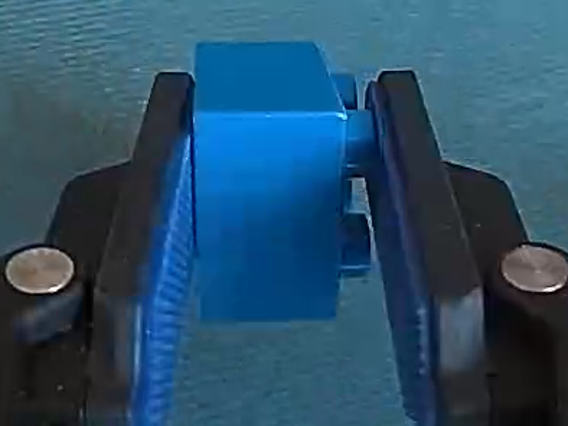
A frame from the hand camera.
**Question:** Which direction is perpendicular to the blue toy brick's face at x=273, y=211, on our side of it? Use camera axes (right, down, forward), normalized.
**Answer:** (0.01, 0.38, -0.93)

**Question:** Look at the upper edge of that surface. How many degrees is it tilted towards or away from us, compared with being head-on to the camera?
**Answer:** towards us by 22°

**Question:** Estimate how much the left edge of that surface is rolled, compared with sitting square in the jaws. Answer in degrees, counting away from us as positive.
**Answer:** 1

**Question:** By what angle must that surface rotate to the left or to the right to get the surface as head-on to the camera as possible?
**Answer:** 0°

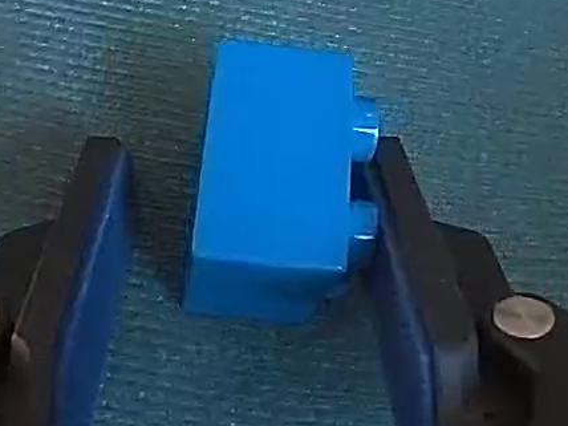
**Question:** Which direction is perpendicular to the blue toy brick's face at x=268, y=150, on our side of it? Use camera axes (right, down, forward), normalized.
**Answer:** (0.12, -0.36, -0.93)

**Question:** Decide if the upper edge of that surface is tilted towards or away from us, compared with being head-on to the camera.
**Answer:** away from us

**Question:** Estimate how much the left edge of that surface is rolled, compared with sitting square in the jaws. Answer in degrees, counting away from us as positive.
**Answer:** -3

